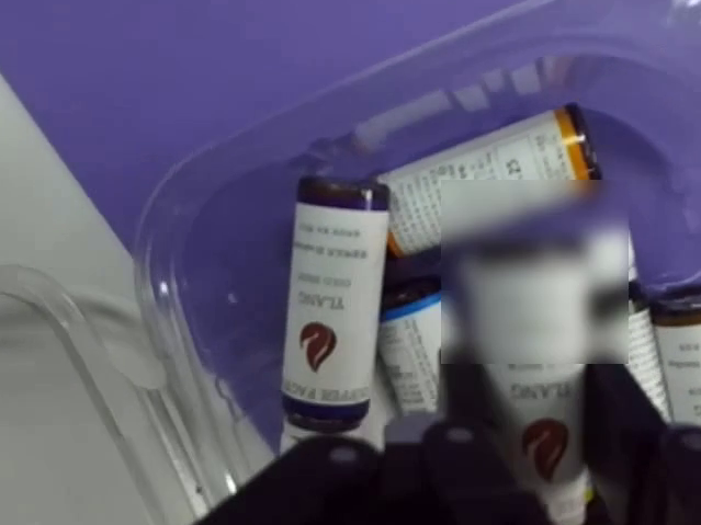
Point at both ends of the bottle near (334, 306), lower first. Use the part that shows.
(324, 432) and (345, 179)
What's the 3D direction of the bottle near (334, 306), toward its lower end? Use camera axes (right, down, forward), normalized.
[-0.08, 1.00, 0.05]
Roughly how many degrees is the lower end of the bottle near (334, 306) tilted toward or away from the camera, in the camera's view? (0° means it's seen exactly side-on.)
away by 6 degrees
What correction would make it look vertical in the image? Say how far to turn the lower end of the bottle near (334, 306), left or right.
turn it right by 5 degrees
